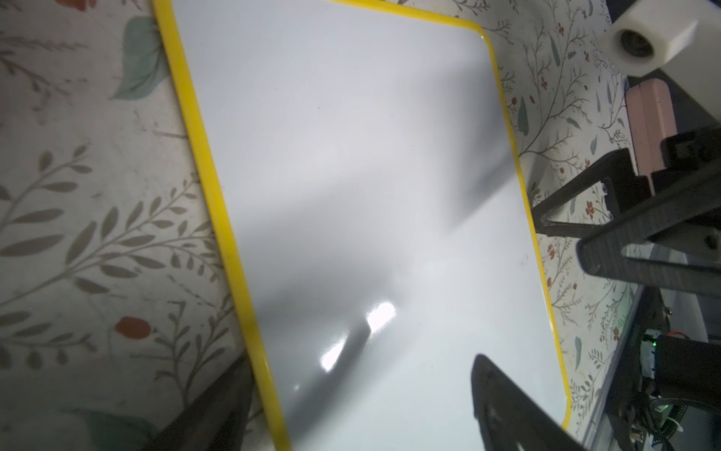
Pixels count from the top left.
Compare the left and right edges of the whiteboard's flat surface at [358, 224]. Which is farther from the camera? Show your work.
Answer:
Normal (right, down, forward): [0.49, -0.08, -0.87]
Result: Right.
